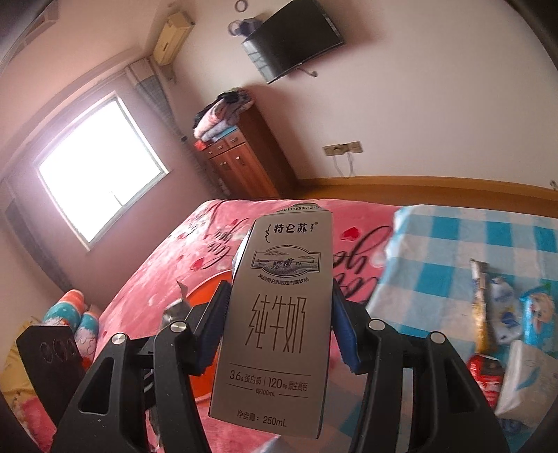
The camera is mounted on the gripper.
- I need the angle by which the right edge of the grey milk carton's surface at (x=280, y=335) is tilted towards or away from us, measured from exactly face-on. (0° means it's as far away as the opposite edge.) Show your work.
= Normal (right, down, forward): [-0.12, -0.66, -0.74]
Result: towards by 7°
